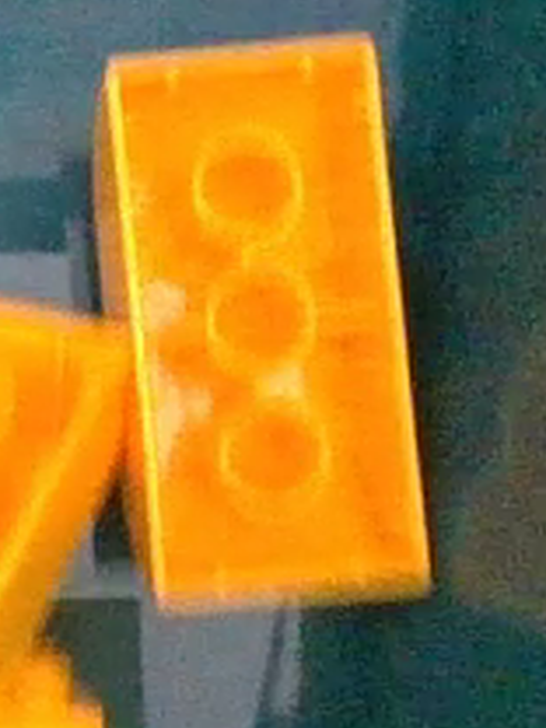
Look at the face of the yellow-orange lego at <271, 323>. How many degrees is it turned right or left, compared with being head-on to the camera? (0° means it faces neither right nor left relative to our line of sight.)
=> right by 12 degrees
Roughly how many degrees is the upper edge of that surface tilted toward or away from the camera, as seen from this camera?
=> away from the camera by 7 degrees
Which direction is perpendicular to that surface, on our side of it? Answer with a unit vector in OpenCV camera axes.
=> [0.20, -0.09, -0.98]
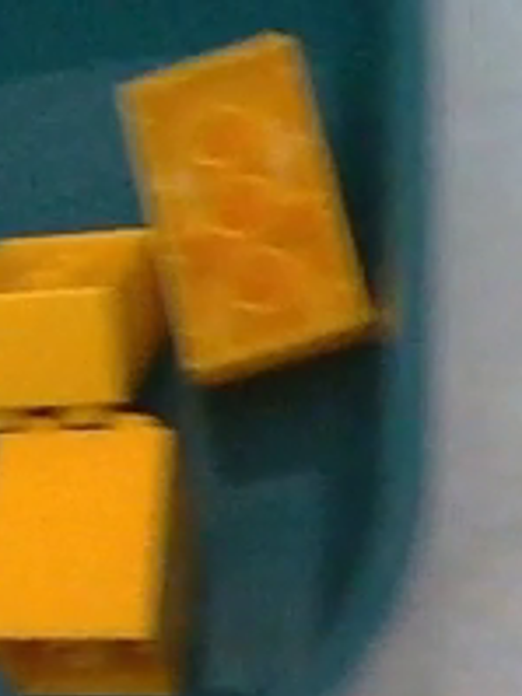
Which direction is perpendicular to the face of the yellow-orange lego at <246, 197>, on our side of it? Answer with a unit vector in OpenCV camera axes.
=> [-0.16, -0.51, -0.84]
